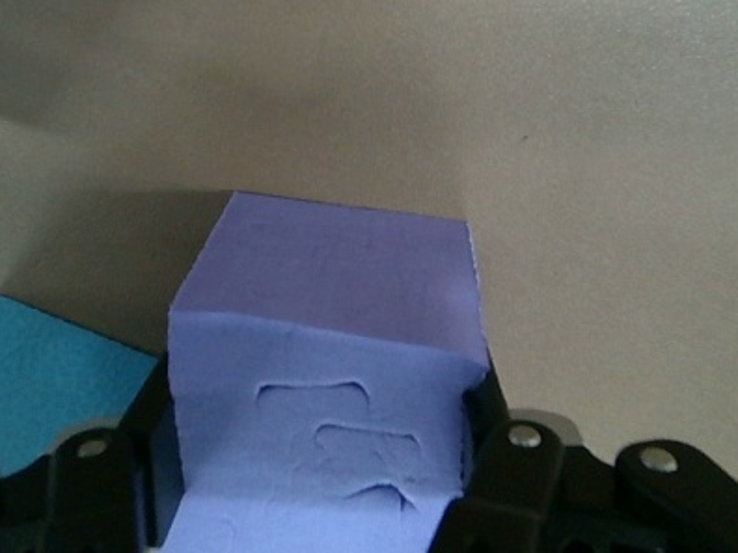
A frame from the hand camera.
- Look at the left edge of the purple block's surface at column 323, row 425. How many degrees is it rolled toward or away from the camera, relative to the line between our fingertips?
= 1 deg away from the camera.
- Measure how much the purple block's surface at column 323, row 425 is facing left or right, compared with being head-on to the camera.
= 4 deg left.
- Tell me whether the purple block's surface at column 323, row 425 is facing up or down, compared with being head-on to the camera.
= Down.
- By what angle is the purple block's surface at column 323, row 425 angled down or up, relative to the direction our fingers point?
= 4 deg down.
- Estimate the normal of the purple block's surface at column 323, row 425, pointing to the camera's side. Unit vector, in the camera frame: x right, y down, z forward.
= [-0.01, 0.39, -0.92]
